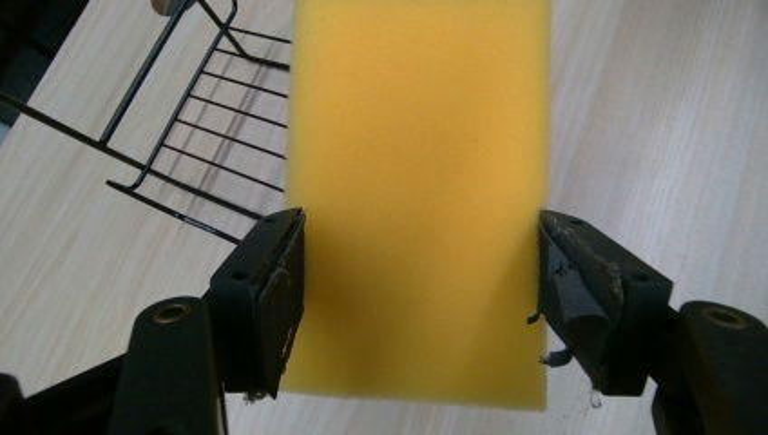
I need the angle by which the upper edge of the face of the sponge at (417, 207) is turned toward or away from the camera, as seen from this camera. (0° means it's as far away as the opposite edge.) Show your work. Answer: Normal (right, down, forward): x=-0.08, y=-0.06, z=-0.99
Result: Away by 5 degrees.
